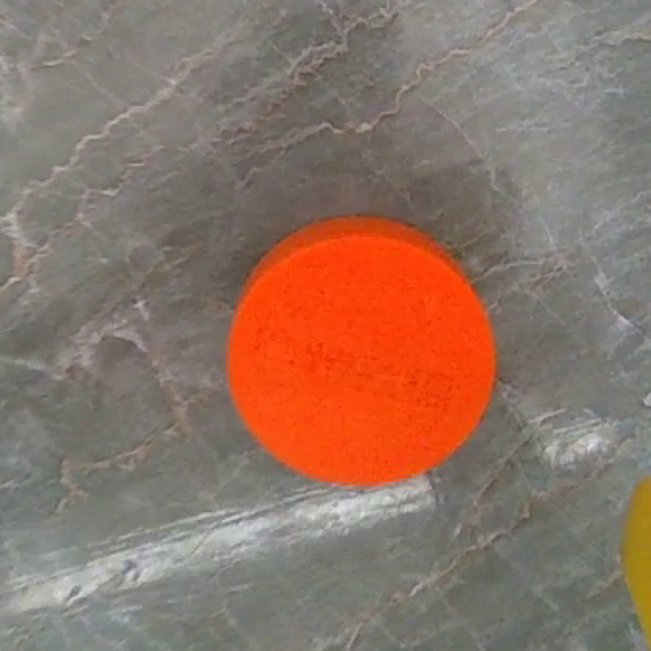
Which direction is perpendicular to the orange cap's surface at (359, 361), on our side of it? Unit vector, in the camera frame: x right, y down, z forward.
(0.00, 0.32, -0.95)
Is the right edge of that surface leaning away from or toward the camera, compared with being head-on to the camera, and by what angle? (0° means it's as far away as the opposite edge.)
3° away
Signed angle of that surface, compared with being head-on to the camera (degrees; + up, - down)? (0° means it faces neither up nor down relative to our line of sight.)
-21
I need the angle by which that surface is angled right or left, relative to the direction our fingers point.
3° left
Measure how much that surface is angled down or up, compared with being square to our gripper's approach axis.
15° up
